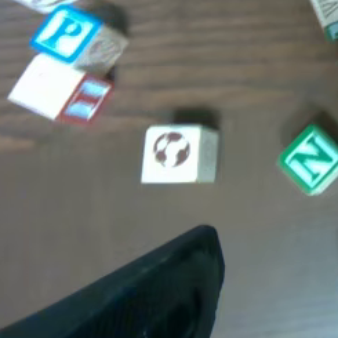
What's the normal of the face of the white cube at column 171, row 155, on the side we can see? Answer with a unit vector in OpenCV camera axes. x=-0.43, y=-0.04, z=-0.90
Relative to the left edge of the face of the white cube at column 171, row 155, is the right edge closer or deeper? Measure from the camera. Closer
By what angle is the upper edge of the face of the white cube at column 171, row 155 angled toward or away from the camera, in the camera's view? Away from the camera by 4°
